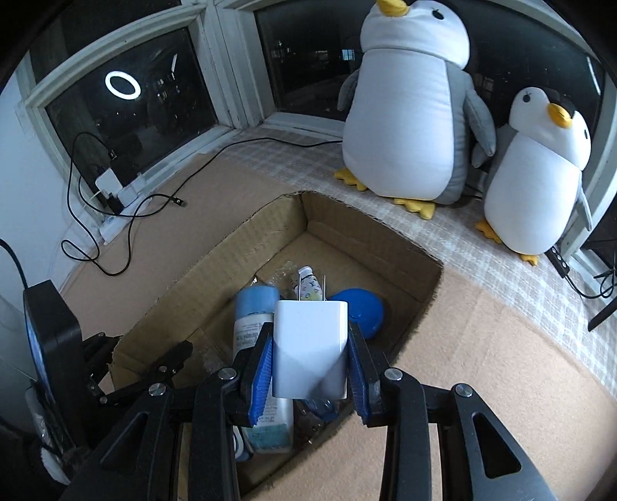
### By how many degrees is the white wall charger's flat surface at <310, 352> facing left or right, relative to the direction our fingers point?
left by 4 deg

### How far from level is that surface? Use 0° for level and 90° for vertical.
18 deg

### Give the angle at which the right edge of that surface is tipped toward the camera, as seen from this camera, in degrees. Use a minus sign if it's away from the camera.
3

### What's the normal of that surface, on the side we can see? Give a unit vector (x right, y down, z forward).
x=-0.07, y=-0.35, z=-0.93

